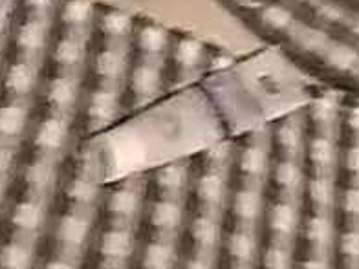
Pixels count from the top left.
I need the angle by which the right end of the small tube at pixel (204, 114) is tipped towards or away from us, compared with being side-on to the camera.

away from us by 44°

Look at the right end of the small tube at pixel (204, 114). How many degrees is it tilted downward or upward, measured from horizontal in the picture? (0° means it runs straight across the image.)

upward by 24°

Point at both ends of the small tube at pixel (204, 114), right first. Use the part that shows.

(309, 66) and (97, 158)

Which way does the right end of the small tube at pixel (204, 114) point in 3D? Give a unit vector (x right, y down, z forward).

[0.70, -0.25, 0.67]

